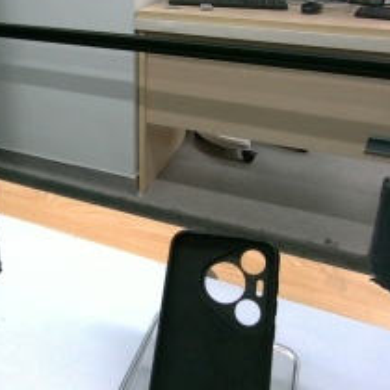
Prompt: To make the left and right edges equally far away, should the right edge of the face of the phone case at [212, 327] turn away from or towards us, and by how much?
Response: Turn it 3 degrees away from us.

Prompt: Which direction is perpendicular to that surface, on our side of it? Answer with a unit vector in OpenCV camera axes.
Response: x=-0.10, y=-0.28, z=-0.96

